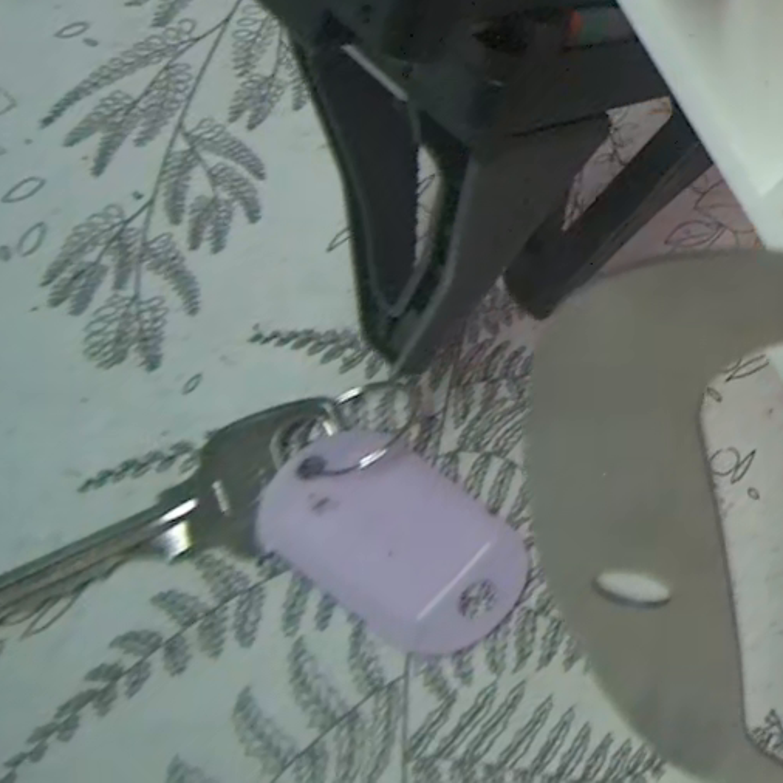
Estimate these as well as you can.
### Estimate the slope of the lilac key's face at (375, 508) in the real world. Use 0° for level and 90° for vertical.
3°

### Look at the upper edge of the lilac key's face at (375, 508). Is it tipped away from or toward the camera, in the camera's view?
away from the camera

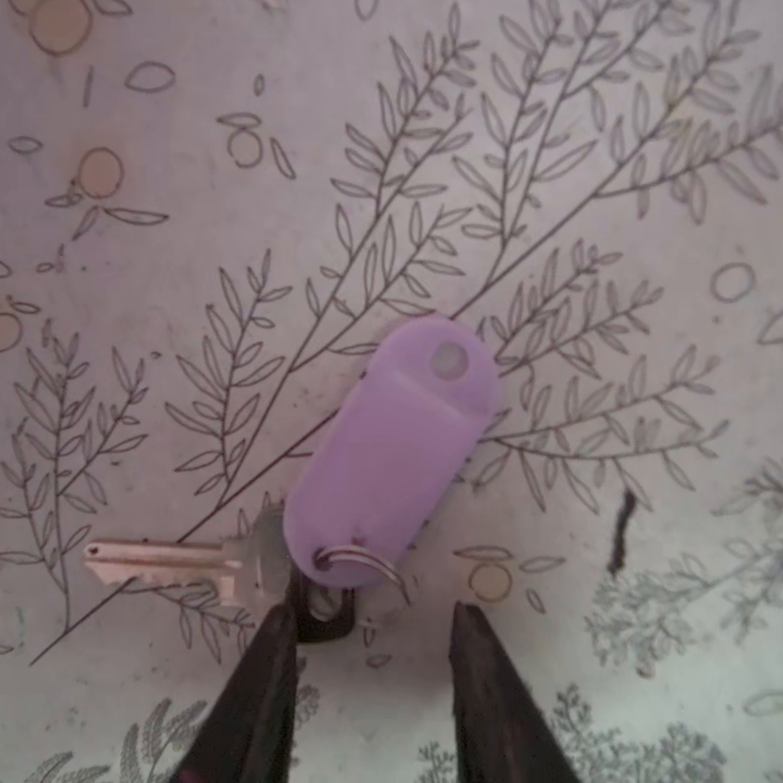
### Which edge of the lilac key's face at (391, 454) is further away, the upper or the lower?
the lower edge

